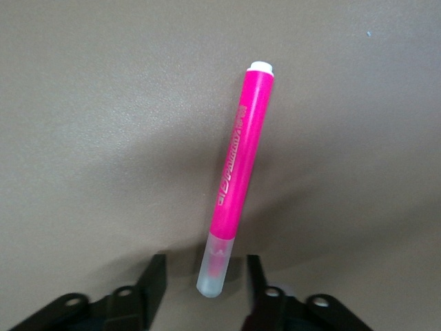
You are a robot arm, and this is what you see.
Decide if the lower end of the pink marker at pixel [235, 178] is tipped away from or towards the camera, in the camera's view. away
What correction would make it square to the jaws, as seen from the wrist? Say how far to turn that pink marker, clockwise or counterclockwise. turn it counterclockwise by 13 degrees
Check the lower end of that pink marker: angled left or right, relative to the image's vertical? left
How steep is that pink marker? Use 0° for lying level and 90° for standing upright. 1 degree
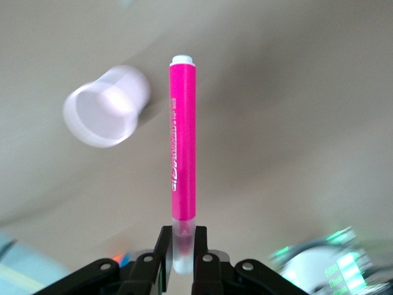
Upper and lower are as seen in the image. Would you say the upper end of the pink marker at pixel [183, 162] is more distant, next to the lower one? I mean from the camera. no
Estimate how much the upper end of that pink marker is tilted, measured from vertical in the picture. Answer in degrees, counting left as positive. 1
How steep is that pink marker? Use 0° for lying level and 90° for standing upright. 21 degrees
